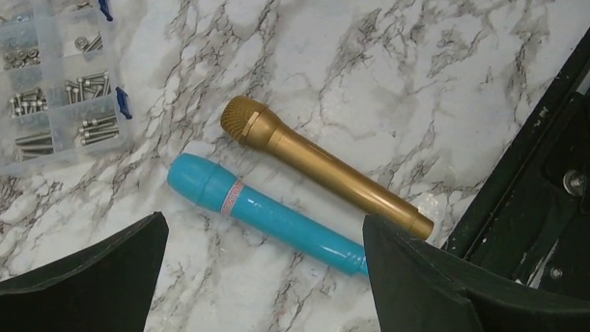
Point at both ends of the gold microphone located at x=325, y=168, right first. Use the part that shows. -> x=430, y=232 and x=225, y=107
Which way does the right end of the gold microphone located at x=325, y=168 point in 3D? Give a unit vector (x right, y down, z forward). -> x=0.85, y=0.52, z=-0.01
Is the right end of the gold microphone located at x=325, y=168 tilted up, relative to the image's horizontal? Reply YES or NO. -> NO
